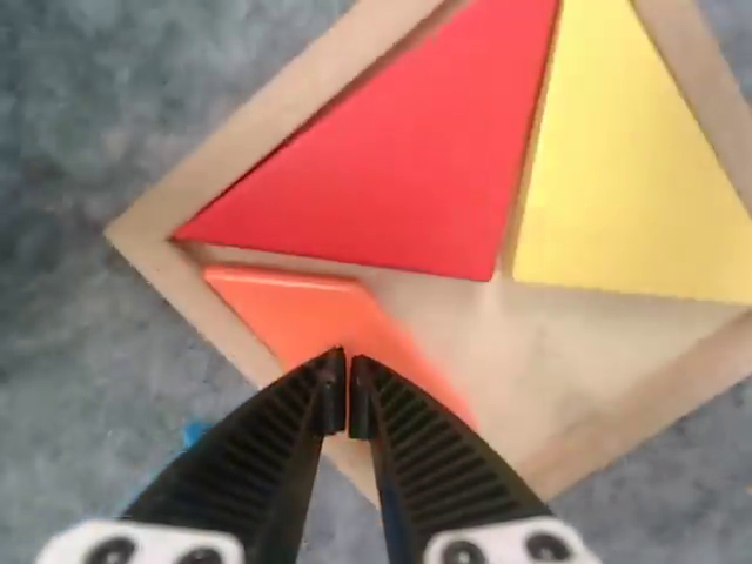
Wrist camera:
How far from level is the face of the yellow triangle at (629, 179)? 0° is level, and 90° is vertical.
1 deg.
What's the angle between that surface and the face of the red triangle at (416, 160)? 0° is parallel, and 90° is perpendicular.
1 deg.
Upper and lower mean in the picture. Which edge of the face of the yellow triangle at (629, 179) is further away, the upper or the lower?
Lower.
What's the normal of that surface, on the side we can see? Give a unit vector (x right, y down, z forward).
[0.06, 0.31, -0.95]
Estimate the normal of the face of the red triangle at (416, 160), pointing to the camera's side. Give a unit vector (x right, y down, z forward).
[0.06, 0.33, -0.94]
